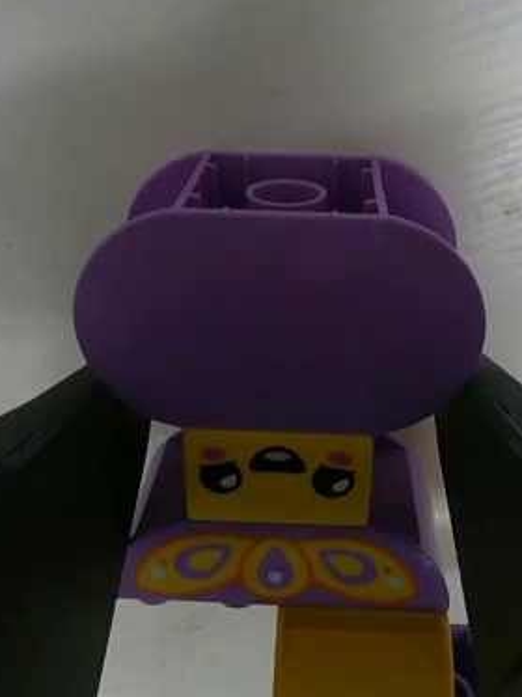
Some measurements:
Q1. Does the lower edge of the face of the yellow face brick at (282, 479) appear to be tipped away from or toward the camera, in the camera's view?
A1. Away from the camera

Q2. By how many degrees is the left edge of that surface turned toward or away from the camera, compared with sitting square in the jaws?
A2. 1 degree away from the camera

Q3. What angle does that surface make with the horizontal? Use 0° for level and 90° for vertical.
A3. 11 degrees

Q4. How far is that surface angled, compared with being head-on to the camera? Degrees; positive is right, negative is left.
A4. -4

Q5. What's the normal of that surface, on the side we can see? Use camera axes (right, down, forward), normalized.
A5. x=-0.08, y=0.46, z=-0.88

